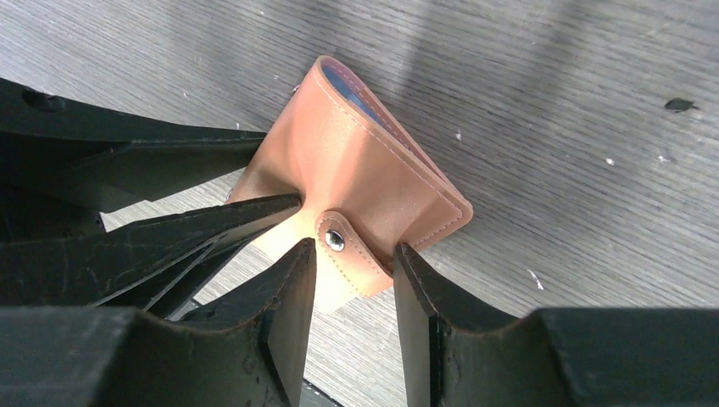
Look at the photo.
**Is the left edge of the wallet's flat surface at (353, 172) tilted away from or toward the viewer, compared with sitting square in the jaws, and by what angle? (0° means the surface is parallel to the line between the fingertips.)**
away from the viewer by 23°

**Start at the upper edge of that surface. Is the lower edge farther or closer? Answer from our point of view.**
farther

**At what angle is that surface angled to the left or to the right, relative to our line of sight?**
to the left by 27°

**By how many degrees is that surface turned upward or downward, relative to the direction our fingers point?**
upward by 16°

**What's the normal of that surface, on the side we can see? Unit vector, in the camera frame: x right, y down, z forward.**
[-0.40, 0.52, -0.76]

